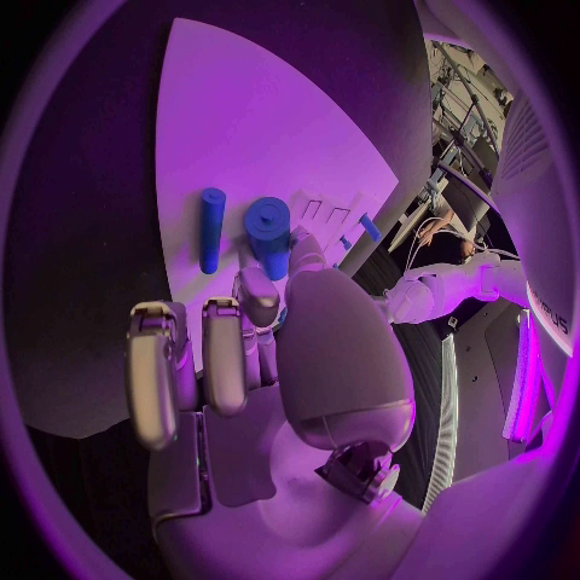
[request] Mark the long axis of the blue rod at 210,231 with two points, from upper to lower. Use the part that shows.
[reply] 214,188 and 209,273
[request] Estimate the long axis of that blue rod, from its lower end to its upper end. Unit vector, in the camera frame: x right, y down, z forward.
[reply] x=0.38, y=-0.58, z=-0.72
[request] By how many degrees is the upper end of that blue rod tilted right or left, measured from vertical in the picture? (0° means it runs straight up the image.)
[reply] 3° right
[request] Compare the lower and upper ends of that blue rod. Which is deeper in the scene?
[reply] lower
